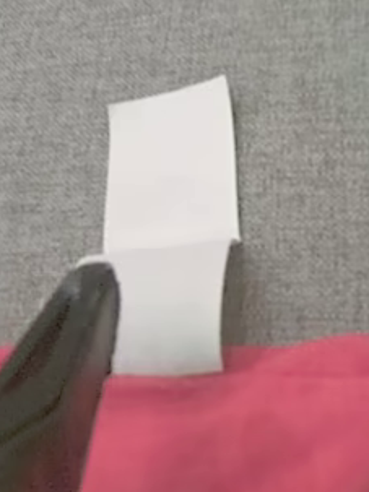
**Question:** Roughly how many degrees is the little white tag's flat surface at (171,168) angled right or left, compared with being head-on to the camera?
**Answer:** 24° left

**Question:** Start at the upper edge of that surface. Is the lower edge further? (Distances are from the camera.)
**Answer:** no

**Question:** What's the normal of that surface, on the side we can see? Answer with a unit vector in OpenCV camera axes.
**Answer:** (-0.34, -0.39, -0.85)

